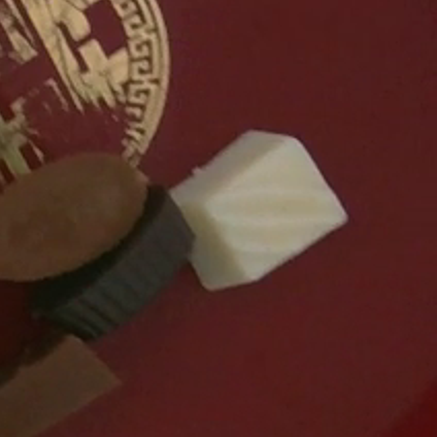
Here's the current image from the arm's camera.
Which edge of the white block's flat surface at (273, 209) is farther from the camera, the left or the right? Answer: The right edge.
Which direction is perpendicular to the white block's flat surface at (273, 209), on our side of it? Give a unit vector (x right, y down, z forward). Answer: [0.50, -0.04, -0.87]
